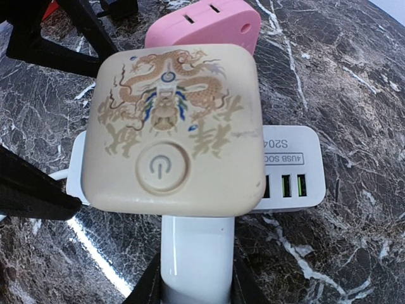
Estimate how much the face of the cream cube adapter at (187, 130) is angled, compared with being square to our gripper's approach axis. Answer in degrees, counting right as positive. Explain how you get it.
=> Normal (right, down, forward): [-0.05, -0.24, -0.97]
Fingers: [-0.02, -0.43, 0.90]
Result: -5
